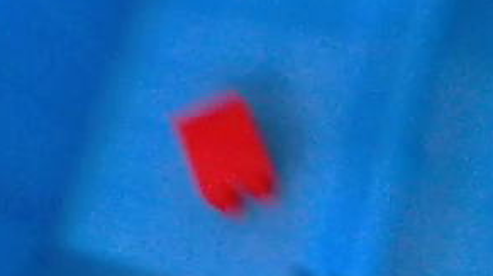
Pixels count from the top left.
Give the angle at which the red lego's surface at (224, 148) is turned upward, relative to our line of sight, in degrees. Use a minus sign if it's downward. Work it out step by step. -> Normal (right, down, forward): [-0.18, -0.29, -0.94]
Result: 16
